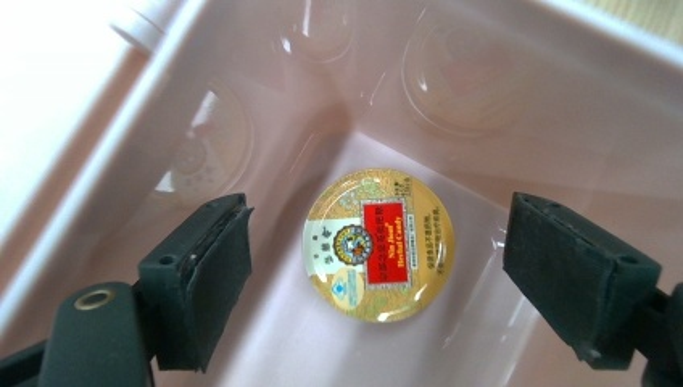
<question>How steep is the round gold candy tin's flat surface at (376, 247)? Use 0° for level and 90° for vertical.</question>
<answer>2°</answer>
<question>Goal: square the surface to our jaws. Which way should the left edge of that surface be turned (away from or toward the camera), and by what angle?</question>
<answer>turn it away from the camera by 1°</answer>
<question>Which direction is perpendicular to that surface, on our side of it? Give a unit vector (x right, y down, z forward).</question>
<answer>x=0.02, y=-0.13, z=-0.99</answer>
